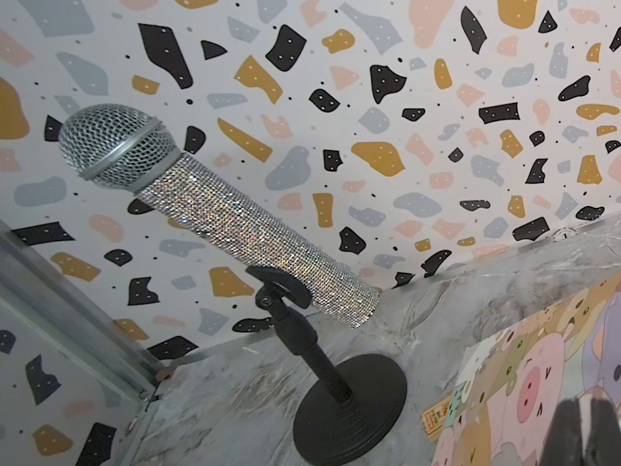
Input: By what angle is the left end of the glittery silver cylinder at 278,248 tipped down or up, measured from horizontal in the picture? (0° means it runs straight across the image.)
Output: 31° up.
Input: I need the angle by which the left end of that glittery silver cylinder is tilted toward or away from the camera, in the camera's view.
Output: 15° toward.
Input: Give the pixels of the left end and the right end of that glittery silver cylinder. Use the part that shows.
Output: 157,175 and 375,308
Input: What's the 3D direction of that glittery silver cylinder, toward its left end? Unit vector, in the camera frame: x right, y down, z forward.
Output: x=-0.76, y=-0.58, z=-0.28
